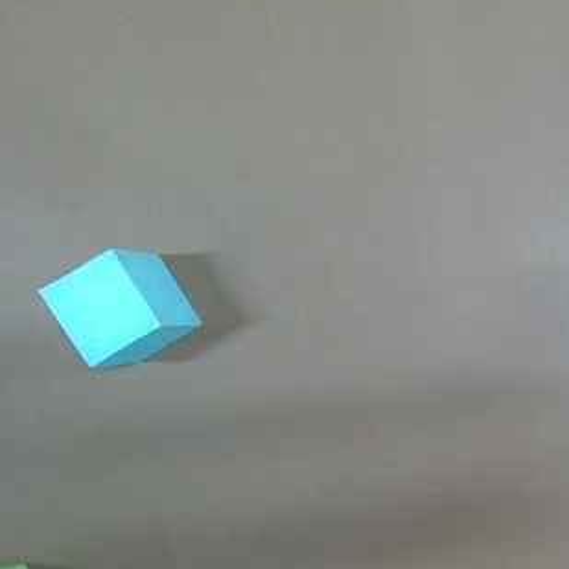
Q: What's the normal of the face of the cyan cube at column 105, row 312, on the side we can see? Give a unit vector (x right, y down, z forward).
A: [-0.34, -0.02, -0.94]
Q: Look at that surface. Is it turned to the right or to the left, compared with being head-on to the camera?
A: Left
